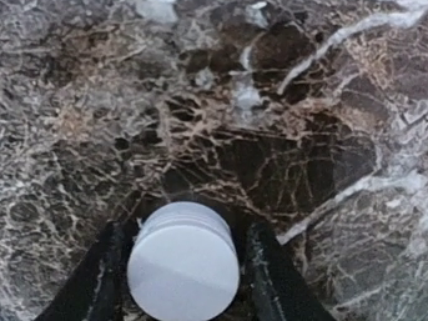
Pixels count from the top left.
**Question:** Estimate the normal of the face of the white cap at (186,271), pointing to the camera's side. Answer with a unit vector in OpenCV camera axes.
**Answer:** x=0.02, y=0.12, z=-0.99

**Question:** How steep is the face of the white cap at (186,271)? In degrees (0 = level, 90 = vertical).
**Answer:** 1°

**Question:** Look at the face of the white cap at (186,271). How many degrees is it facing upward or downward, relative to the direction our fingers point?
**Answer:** Upward by 37°

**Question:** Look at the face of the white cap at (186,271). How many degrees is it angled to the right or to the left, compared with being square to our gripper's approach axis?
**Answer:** To the left by 3°

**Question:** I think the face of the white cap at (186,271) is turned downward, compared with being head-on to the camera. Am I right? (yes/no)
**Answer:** Yes

